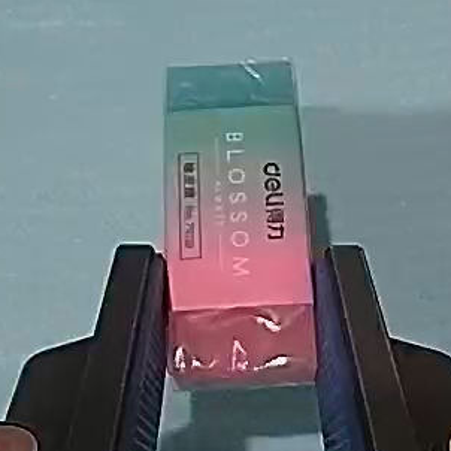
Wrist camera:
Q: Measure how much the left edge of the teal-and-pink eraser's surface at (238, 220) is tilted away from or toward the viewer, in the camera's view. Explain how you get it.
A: Normal (right, down, forward): x=-0.07, y=-0.34, z=-0.94
Result: 3 deg away
